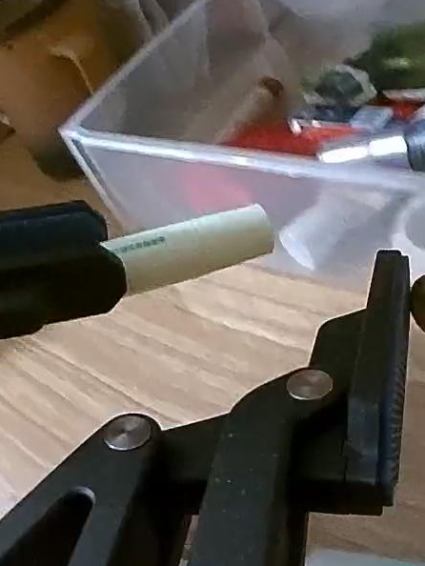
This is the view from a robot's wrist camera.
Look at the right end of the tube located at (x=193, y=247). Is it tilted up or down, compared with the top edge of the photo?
up
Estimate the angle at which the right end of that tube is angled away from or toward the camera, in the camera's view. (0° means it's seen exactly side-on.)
away from the camera by 20°
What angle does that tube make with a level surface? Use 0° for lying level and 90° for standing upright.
25°
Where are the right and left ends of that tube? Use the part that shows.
(x=274, y=222) and (x=112, y=272)
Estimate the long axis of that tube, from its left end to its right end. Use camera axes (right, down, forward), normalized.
x=0.88, y=-0.32, z=0.35
